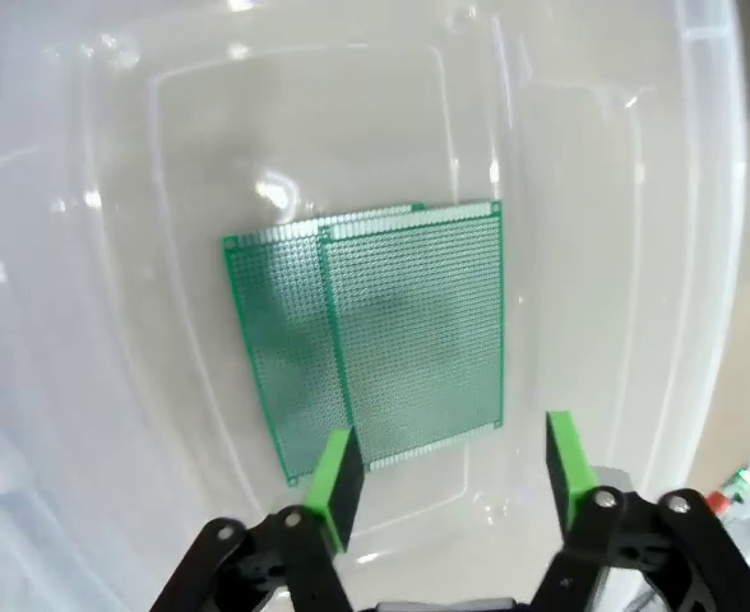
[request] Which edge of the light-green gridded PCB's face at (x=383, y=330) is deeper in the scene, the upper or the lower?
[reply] lower
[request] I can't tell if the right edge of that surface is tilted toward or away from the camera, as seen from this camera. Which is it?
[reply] away
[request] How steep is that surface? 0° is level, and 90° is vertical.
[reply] 1°
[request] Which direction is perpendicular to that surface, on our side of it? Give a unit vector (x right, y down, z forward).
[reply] x=0.30, y=0.32, z=-0.90
